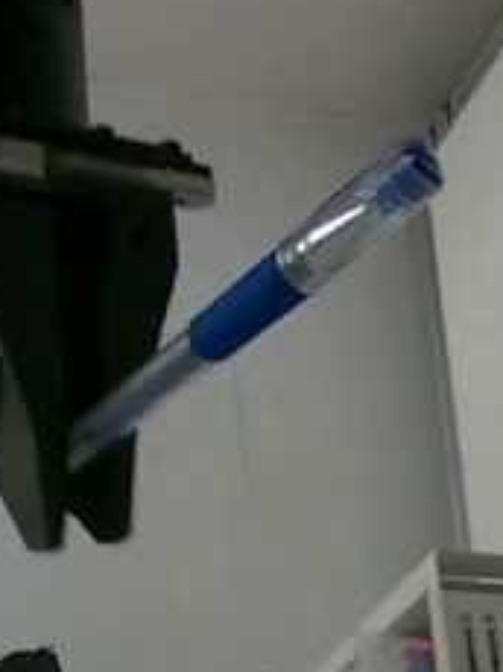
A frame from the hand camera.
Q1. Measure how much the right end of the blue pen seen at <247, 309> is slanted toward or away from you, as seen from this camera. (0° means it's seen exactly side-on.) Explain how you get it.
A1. Ends: right <434, 155>; left <64, 460>
Axis, left to right (right, down, forward): x=0.56, y=-0.44, z=-0.70
Result: toward by 46 degrees

